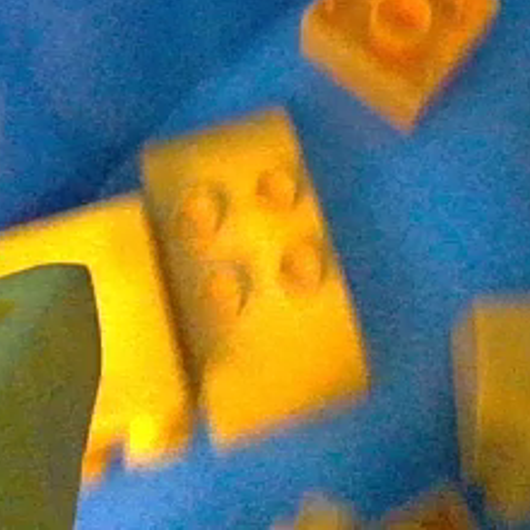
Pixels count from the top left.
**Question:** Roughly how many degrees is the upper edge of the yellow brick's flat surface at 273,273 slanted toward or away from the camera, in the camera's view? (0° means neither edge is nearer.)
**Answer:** 10° away from the camera.

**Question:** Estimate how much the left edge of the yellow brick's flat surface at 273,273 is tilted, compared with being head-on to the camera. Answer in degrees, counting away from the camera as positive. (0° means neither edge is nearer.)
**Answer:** -1

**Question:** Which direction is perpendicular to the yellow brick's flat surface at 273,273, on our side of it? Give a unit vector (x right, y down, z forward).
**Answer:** [0.01, -0.18, -0.98]

